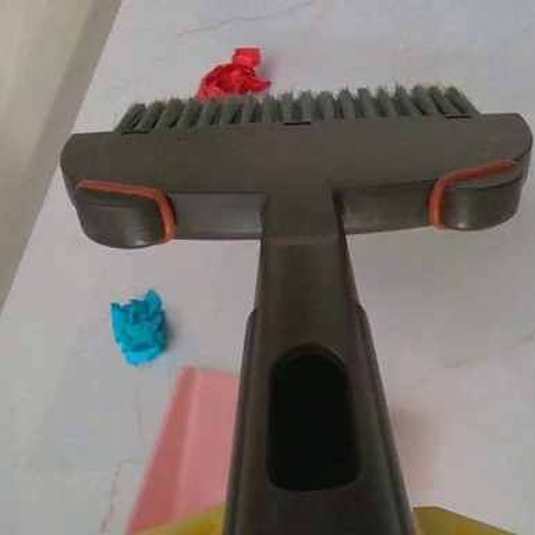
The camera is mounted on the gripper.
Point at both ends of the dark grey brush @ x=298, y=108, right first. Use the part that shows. x=479, y=100 and x=114, y=118
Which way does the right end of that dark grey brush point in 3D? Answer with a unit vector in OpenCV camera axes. x=0.99, y=-0.04, z=-0.14
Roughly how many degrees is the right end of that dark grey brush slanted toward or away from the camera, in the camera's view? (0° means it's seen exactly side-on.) toward by 4°
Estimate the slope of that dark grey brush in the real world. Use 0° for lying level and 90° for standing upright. 28°
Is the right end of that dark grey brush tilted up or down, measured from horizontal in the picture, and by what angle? up by 3°
